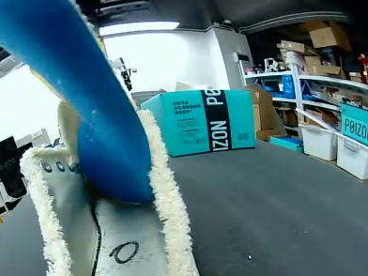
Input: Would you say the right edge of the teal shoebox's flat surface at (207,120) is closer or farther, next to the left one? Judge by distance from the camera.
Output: Farther.
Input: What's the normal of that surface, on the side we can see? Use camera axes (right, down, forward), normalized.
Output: [0.31, 0.11, -0.94]
